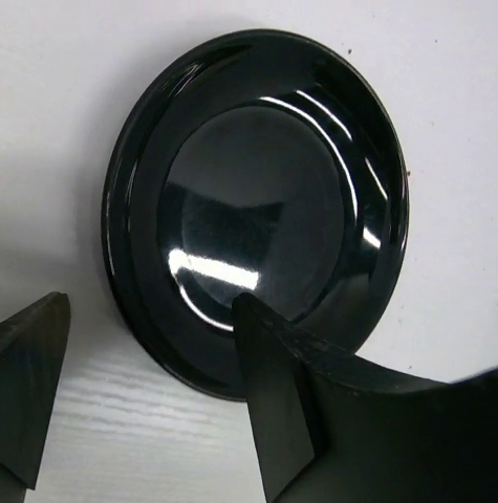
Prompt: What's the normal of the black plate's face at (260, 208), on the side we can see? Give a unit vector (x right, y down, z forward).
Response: (0.53, 0.07, -0.84)

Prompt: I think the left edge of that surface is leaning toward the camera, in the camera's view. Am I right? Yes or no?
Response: Yes.

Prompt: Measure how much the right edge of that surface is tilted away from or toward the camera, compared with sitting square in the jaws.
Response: Away by 21 degrees.

